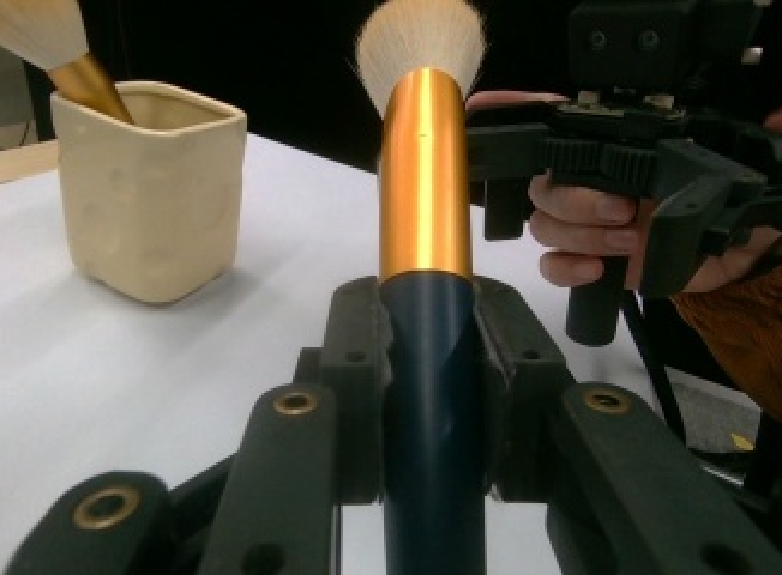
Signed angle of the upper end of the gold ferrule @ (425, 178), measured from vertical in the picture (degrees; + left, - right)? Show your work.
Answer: Ends: upper (424, 68); lower (425, 280)
Result: 0
